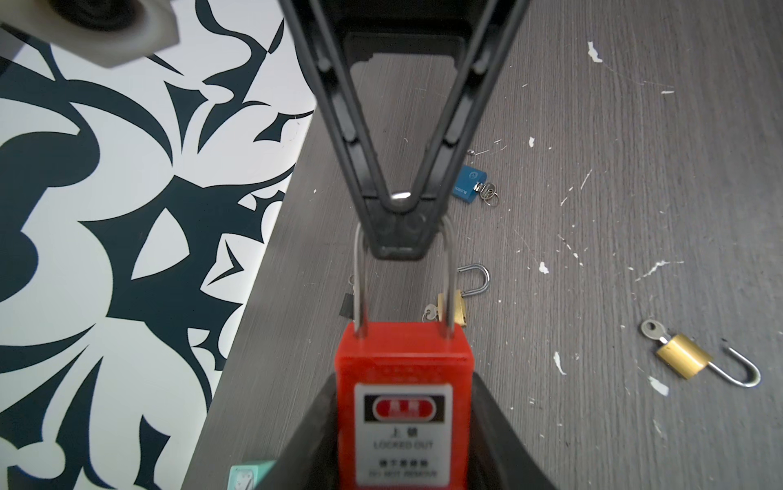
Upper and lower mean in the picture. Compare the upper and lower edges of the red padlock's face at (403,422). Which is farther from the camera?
lower
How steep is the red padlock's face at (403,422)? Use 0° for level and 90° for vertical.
45 degrees
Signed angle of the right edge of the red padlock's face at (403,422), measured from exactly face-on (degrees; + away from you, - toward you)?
0
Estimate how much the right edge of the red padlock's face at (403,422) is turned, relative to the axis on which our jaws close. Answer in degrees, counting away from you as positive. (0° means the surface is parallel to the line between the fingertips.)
-1
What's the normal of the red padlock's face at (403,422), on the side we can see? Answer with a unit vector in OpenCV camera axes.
x=-0.05, y=0.14, z=-0.99
